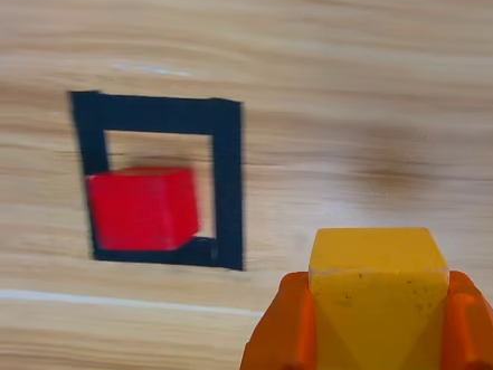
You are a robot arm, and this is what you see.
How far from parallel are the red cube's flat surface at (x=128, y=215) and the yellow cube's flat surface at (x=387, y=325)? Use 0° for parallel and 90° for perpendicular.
4°
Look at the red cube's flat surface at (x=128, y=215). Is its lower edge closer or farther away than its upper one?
farther away
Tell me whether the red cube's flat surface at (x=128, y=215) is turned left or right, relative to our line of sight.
left
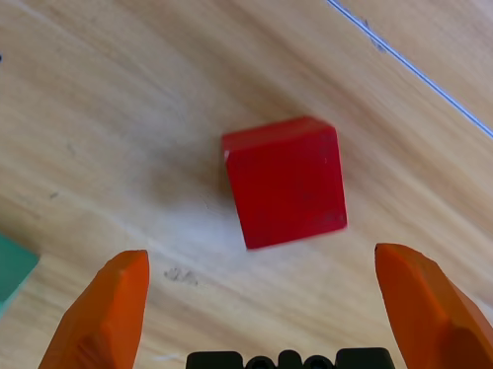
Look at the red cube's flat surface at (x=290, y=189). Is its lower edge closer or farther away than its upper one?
farther away
